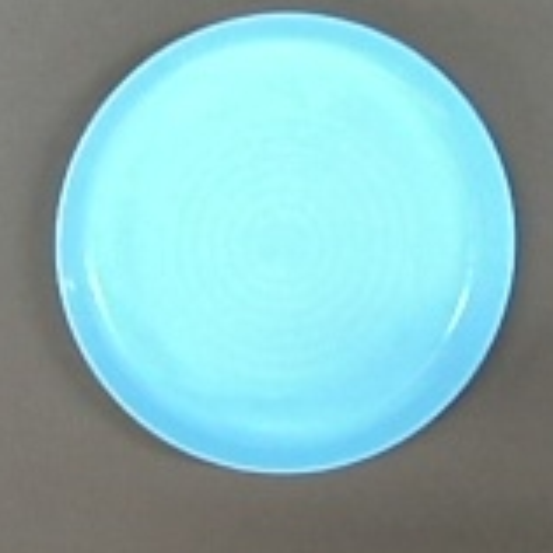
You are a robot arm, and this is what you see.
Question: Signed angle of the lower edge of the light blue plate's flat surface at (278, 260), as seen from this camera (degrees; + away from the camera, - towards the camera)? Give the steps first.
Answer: Normal (right, down, forward): (0.08, 0.07, -0.99)
Result: 3

